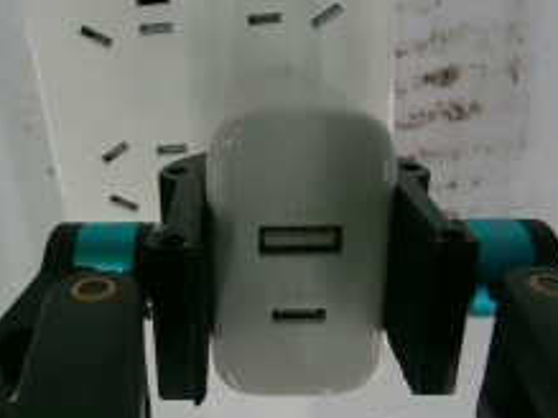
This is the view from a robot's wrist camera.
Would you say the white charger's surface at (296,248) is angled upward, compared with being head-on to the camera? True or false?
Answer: false
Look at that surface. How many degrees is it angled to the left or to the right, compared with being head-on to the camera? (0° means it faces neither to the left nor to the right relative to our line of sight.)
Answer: right by 6 deg
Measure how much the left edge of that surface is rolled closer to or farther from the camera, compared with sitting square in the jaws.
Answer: farther by 1 deg
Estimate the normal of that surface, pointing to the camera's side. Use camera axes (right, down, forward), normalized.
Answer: x=0.07, y=0.30, z=-0.95
